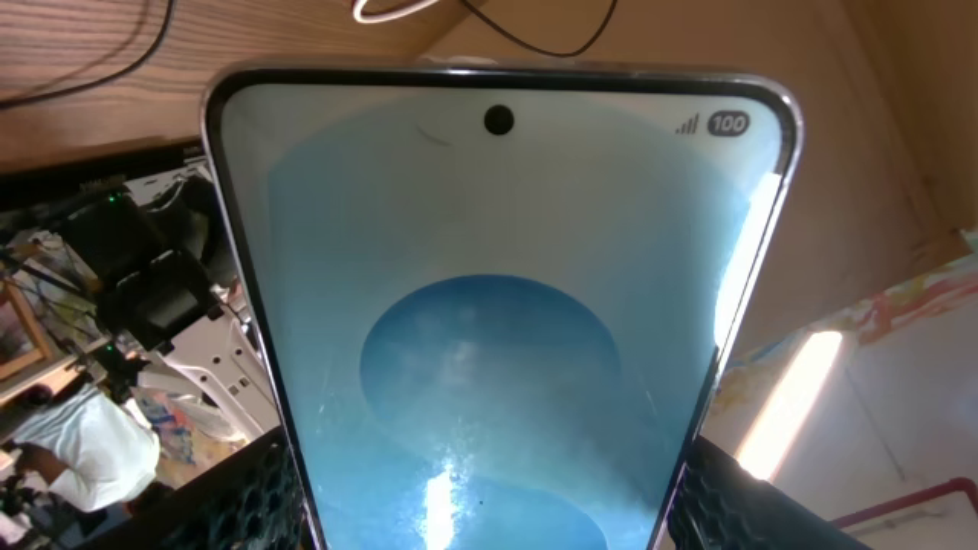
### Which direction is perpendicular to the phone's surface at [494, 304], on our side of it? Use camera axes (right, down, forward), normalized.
x=-0.03, y=0.47, z=-0.88

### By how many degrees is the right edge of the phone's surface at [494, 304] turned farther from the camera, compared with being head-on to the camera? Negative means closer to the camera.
-1

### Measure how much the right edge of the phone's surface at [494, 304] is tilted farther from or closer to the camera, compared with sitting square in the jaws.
Closer by 1°

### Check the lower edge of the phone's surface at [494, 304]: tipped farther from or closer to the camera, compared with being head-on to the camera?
Farther

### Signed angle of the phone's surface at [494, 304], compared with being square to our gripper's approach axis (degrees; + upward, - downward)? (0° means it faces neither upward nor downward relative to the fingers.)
-2

